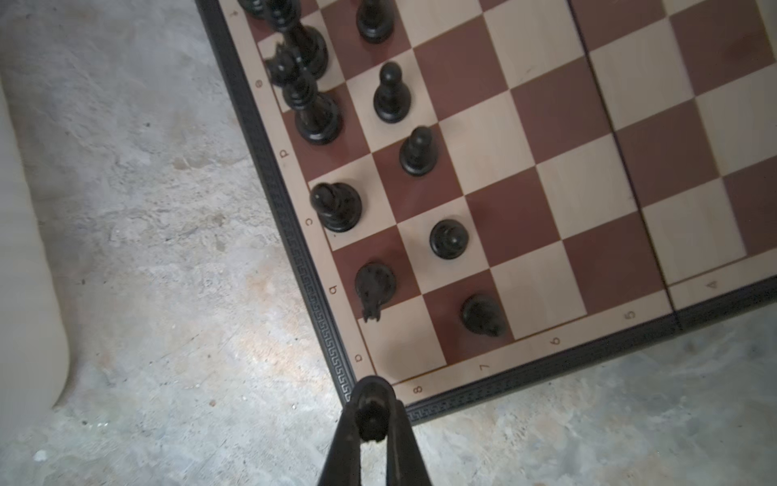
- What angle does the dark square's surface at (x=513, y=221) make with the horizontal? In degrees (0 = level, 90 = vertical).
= 0°
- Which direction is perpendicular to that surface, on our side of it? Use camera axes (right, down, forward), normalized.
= [-0.04, -0.01, -1.00]
